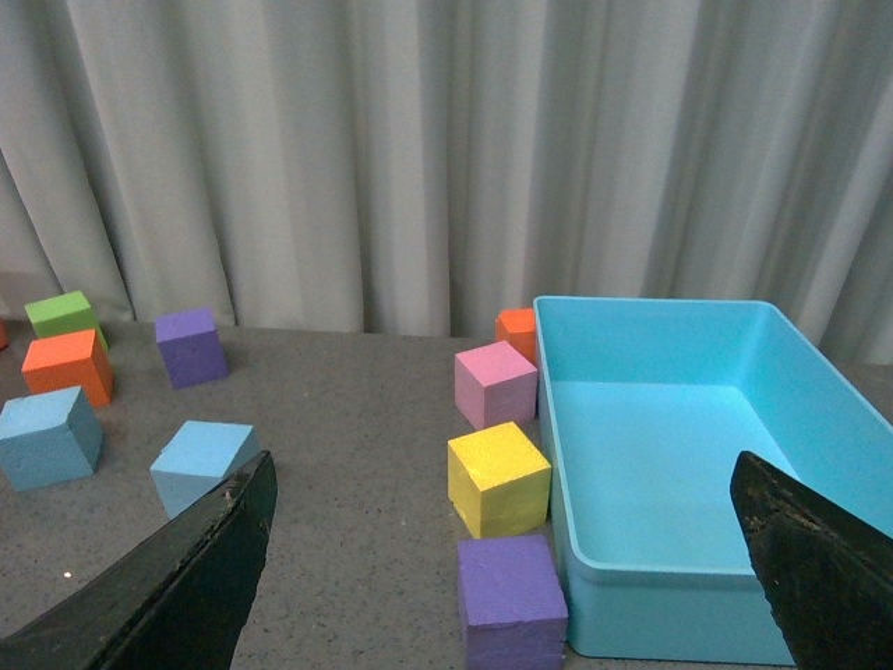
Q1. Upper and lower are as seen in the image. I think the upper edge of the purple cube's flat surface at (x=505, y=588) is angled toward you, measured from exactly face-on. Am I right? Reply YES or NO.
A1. NO

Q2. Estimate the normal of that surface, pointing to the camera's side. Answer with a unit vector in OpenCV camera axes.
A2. (-0.01, -0.87, -0.49)

